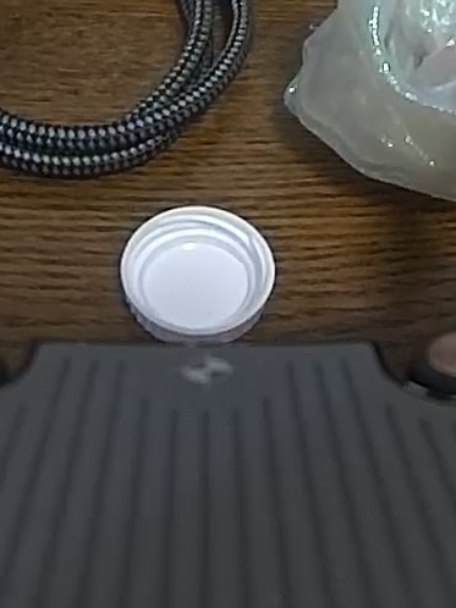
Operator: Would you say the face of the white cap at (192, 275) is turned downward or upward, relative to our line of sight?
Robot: Up
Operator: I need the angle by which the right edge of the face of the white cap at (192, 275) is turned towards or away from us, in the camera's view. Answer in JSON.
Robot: {"direction": "none", "degrees": 0}
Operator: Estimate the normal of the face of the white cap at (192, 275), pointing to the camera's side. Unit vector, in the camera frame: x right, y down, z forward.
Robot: x=0.03, y=-0.36, z=-0.93
